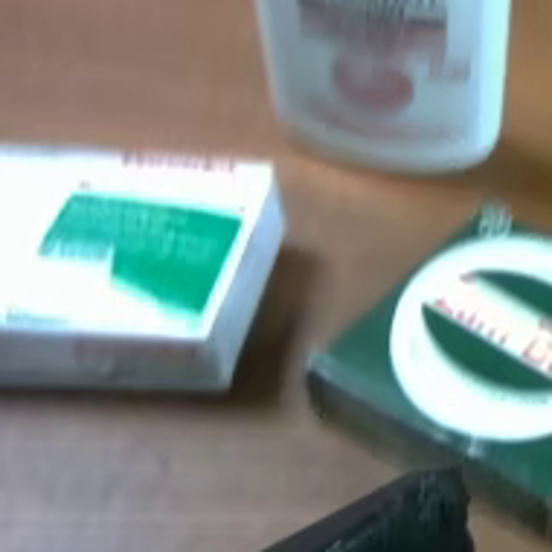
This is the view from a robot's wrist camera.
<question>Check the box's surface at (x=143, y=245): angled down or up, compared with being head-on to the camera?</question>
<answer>up</answer>
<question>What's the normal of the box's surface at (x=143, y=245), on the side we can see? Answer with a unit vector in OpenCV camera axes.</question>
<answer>x=-0.04, y=-0.60, z=-0.80</answer>
